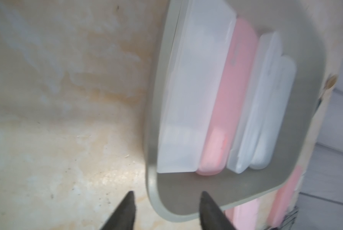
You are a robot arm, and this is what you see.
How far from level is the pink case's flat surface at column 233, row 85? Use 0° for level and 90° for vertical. 0 deg
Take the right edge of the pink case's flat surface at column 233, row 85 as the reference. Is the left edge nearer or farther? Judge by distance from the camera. nearer
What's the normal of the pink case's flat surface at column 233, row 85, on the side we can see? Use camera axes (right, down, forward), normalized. [0.51, 0.17, -0.84]
